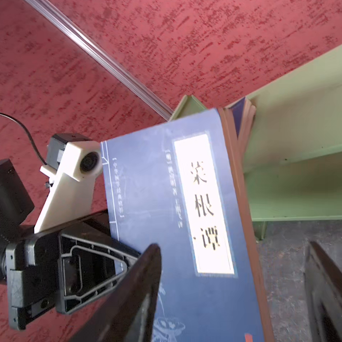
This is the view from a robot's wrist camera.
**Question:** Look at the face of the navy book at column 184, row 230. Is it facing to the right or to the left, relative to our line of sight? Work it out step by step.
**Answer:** Normal (right, down, forward): [-0.64, 0.17, -0.75]
Result: To the left.

